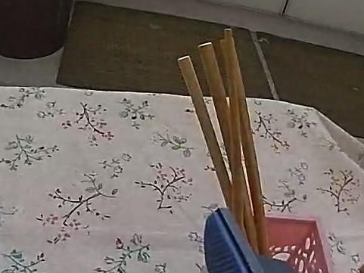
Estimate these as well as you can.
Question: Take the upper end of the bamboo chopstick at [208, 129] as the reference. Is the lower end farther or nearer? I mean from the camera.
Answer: farther

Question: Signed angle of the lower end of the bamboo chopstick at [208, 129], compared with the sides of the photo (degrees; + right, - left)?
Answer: 18

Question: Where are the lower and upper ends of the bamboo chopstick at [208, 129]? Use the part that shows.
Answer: [231, 202] and [183, 56]

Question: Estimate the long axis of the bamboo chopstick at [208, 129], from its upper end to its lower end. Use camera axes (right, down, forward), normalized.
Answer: x=0.32, y=0.93, z=0.20

